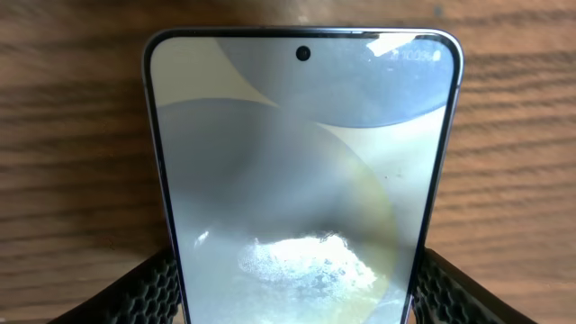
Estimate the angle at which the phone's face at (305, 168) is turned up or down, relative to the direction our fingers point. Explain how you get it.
Normal (right, down, forward): [0.04, 0.36, -0.93]
Fingers: [0.01, -0.44, 0.90]
Result: up by 5°
